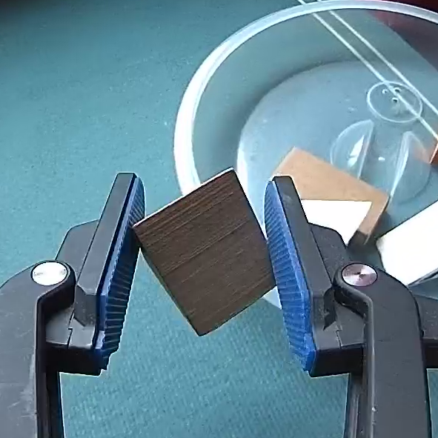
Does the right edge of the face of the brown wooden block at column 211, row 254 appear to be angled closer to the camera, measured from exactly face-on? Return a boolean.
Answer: False
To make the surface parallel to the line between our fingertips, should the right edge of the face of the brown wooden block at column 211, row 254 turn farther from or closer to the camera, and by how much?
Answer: Turn it closer to the camera by 19 degrees.
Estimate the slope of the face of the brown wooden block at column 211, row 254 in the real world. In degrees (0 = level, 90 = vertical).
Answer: 48 degrees.
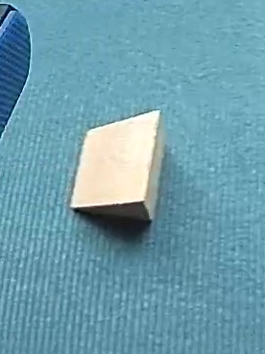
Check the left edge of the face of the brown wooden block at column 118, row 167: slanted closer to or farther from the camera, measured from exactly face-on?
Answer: Farther from the camera.
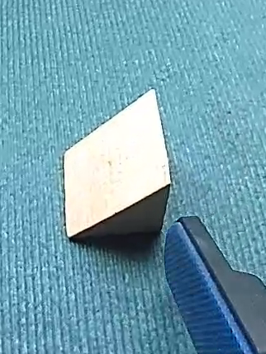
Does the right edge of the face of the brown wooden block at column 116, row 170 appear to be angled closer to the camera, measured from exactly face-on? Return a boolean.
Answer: True
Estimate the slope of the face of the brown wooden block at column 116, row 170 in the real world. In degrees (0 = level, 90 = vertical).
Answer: 38 degrees.
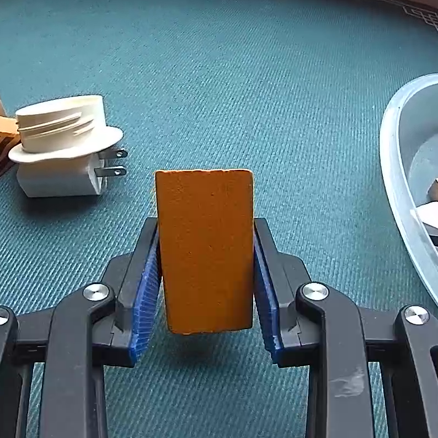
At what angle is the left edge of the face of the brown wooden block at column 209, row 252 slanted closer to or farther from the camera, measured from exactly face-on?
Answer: Closer to the camera by 3 degrees.
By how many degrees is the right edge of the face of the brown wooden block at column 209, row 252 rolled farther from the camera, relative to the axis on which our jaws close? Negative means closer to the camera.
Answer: 3
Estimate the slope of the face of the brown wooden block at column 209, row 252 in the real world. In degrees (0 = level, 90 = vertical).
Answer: 44 degrees.
